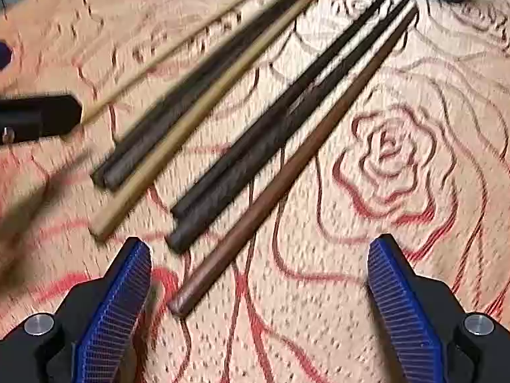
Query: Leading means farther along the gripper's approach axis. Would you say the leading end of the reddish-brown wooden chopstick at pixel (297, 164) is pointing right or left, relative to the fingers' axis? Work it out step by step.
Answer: Ends: upper (415, 10); lower (173, 314)
Axis, lower to upper (right, down, forward): (0.55, -0.65, 0.52)
Fingers: (0.01, -0.37, 0.93)
Result: right
